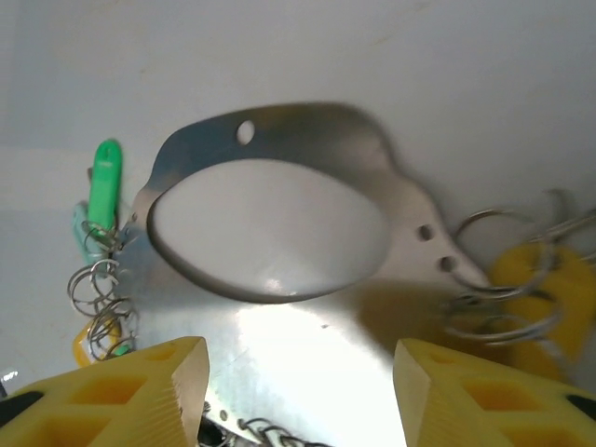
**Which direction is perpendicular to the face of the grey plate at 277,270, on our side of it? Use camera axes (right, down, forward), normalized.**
(-0.56, 0.05, -0.83)

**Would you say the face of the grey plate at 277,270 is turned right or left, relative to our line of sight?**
Left.

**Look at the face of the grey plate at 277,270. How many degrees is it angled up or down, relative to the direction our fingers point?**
Up by 23°.

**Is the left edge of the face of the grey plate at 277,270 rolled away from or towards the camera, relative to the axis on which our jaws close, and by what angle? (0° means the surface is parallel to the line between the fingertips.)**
Away from the camera by 34°.

